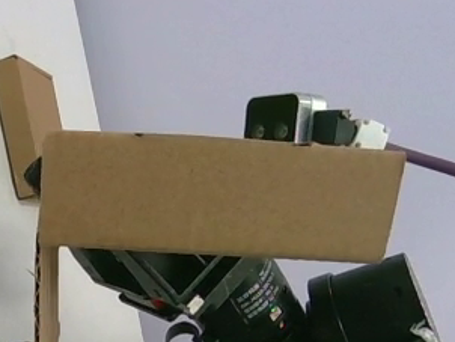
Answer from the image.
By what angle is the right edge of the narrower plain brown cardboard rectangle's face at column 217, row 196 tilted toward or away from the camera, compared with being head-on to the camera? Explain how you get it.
Normal (right, down, forward): (0.15, -0.03, -0.99)
Result: Away by 8 deg.
